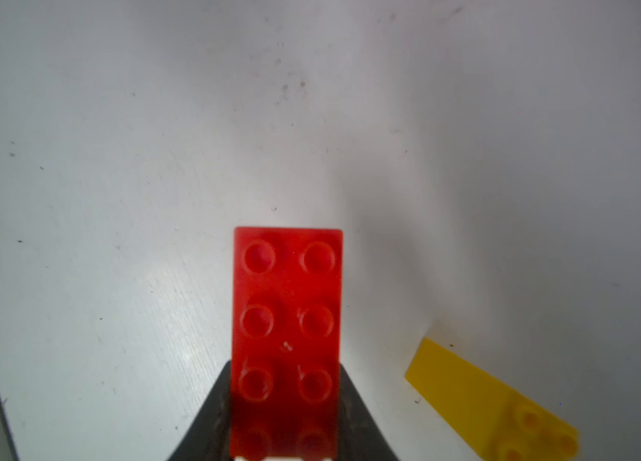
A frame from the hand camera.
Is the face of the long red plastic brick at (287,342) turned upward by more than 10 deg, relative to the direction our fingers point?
yes

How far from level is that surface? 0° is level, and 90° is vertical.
5 deg

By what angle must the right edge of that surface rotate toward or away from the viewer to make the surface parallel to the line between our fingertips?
0 deg

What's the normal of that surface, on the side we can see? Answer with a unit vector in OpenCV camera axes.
[0.15, -0.01, -0.99]

